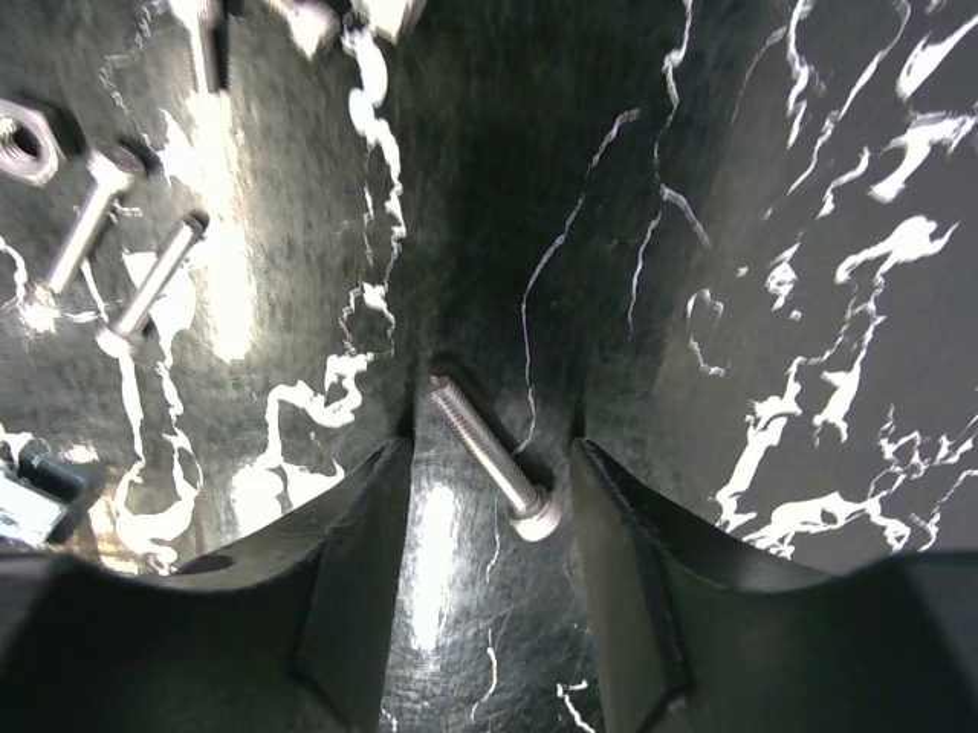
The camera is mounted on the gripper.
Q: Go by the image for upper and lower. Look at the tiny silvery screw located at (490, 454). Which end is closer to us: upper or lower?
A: the upper end
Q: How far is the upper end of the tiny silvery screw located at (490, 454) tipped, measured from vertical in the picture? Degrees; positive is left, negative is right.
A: 37
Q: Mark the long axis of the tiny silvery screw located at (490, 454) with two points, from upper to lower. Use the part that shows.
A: (432, 377) and (550, 533)
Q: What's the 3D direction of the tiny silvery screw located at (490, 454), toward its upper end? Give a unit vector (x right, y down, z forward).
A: [-0.55, -0.77, -0.33]
